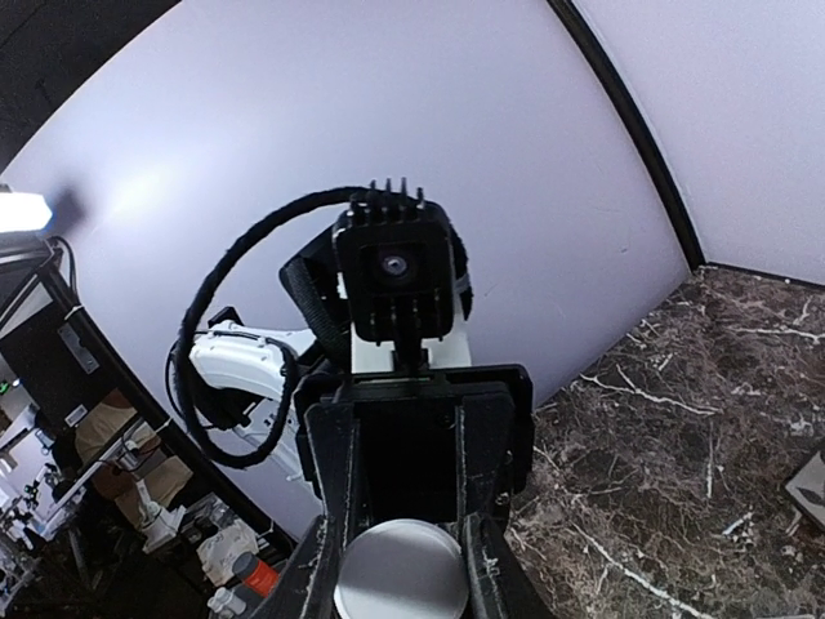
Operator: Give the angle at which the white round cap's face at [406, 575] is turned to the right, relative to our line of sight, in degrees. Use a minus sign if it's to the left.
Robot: -2
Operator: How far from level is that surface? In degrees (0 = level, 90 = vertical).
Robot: 49°
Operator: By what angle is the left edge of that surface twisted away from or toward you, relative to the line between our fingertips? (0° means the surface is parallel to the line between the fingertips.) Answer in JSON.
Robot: {"direction": "away", "degrees": 2}
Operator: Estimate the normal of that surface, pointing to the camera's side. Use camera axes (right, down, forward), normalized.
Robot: (-0.03, -0.52, -0.85)
